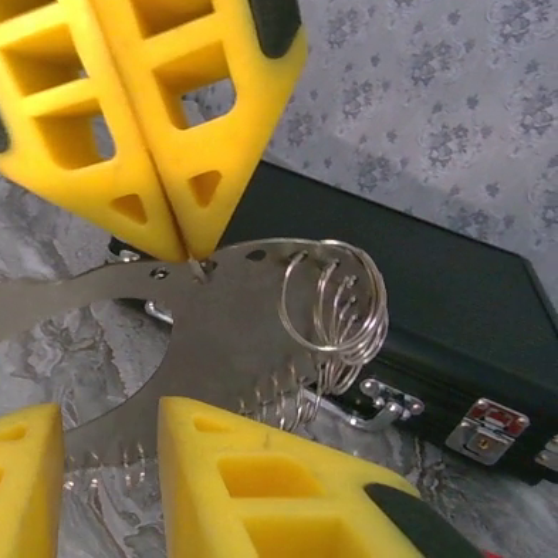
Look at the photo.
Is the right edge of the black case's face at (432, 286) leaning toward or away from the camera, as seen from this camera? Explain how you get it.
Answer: Normal (right, down, forward): [0.36, -0.79, -0.50]
Result: away
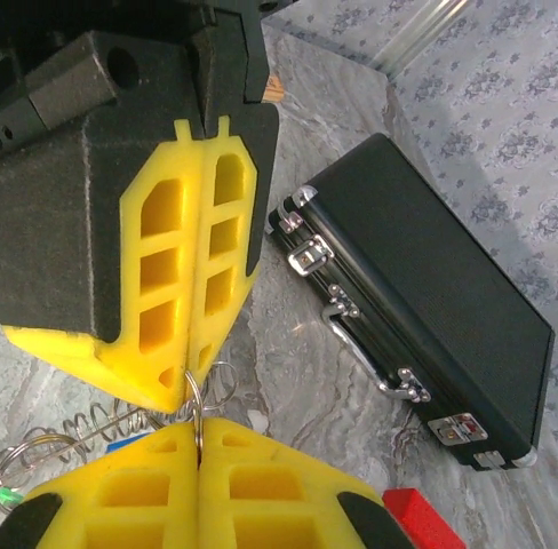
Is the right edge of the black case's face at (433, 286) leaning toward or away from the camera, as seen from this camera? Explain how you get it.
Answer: Normal (right, down, forward): [0.59, -0.44, -0.68]
Result: away
